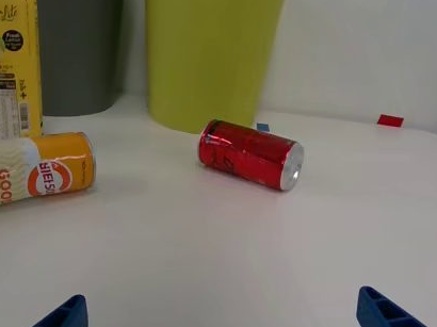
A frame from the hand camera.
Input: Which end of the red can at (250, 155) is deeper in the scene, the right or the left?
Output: the left end
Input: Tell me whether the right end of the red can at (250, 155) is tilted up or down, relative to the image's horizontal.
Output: down
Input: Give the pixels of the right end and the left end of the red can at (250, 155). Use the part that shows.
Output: (299, 172) and (200, 137)
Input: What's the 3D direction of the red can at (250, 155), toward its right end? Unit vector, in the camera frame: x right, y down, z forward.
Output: [0.85, 0.32, -0.42]
